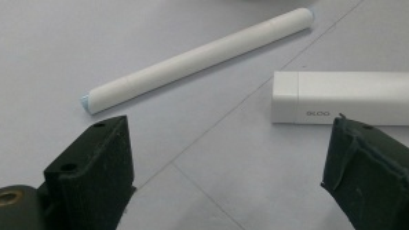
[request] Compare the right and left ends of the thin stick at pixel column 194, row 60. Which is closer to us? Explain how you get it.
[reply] Ends: left column 82, row 104; right column 313, row 14
Axis, right to left (right, down, forward): [-0.92, 0.37, -0.14]
Result: the left end
